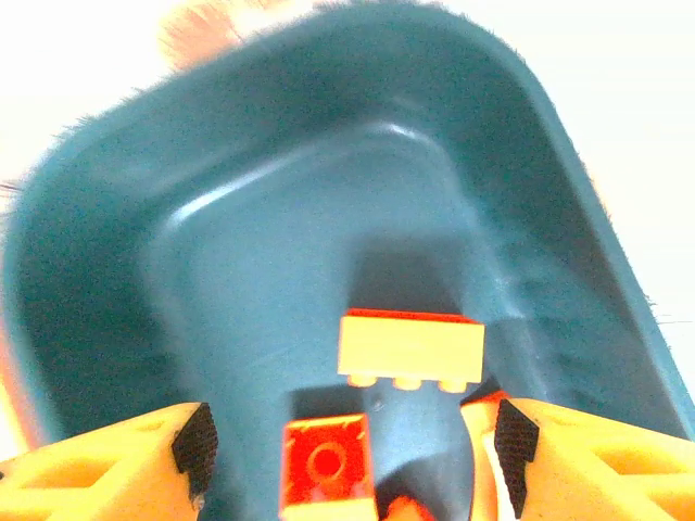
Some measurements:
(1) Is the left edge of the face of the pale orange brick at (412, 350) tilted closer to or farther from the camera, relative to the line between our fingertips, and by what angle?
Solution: 2° farther
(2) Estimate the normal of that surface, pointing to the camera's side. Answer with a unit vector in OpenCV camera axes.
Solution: x=-0.05, y=-0.07, z=-1.00
